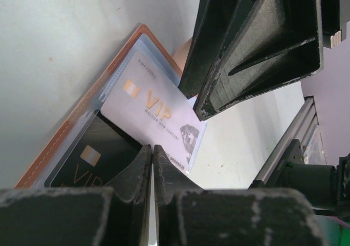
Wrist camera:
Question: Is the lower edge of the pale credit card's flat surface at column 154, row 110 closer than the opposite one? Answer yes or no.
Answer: Yes.

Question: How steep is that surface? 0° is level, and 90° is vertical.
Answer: 3°.

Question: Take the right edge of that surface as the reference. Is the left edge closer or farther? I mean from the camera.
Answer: Closer.

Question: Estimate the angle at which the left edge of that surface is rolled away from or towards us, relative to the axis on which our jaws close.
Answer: Towards us by 40°.

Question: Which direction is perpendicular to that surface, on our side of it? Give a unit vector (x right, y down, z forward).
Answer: [0.71, -0.14, -0.69]

